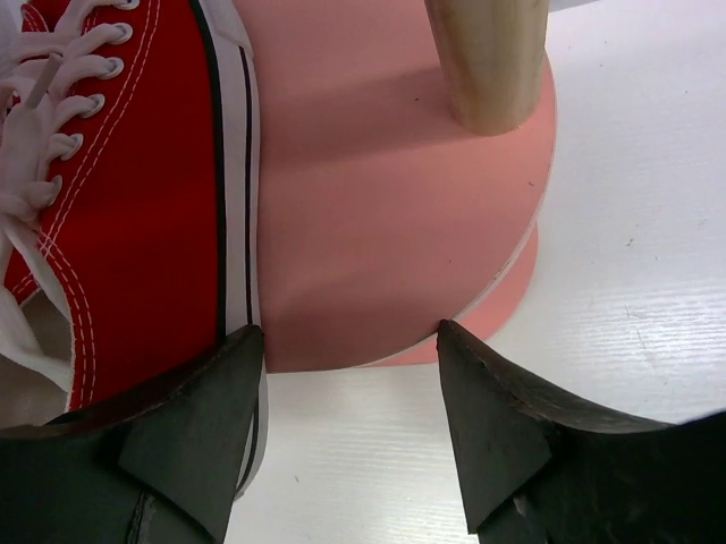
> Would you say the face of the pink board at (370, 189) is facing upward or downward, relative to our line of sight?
upward
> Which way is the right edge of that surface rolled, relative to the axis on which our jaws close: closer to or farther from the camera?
closer to the camera
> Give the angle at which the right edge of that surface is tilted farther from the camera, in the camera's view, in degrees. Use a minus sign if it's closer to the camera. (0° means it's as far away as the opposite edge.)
-12
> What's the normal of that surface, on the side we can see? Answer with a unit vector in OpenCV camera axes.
x=-0.21, y=-0.13, z=-0.97
